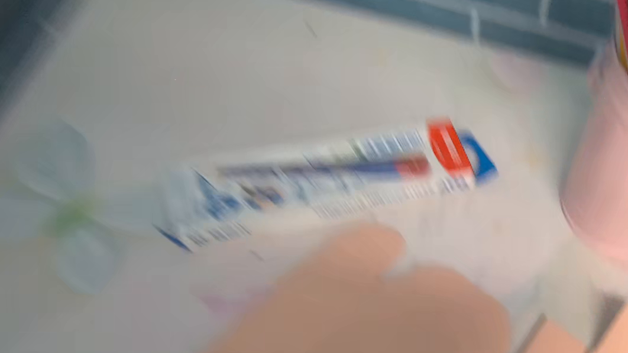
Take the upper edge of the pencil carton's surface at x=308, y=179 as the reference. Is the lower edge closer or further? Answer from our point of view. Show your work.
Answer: Normal (right, down, forward): (-0.21, -0.62, -0.75)
Result: closer
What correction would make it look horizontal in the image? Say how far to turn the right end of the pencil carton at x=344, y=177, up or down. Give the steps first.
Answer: Ends: right x=490, y=147; left x=152, y=218
Result: turn it down by 12°
